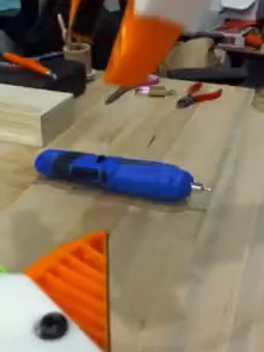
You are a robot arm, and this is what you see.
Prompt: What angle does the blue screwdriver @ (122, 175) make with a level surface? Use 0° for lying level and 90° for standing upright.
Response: 2°

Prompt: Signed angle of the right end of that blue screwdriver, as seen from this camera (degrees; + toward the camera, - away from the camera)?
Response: 20

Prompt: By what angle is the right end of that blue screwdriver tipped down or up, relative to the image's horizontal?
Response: down by 10°

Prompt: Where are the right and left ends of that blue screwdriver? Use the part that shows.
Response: (209, 190) and (36, 160)

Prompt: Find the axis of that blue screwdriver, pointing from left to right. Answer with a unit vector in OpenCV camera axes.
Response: x=0.94, y=0.17, z=-0.30

